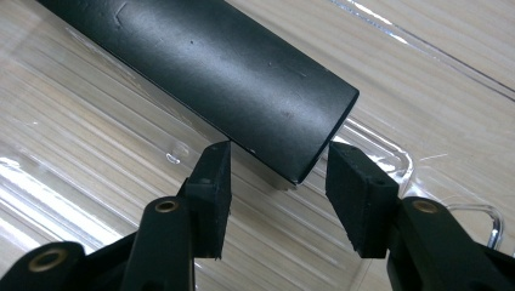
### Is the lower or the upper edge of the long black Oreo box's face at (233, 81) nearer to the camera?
lower

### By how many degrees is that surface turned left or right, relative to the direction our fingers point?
right by 1 degree

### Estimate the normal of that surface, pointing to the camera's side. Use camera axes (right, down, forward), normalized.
(0.02, -0.17, -0.99)

